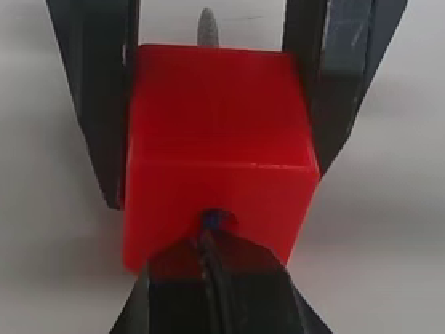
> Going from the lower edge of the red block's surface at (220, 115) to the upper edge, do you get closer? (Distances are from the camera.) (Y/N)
N
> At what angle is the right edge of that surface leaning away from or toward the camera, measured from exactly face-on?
away by 12°
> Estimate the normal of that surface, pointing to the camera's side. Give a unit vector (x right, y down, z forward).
(0.14, -0.68, -0.72)
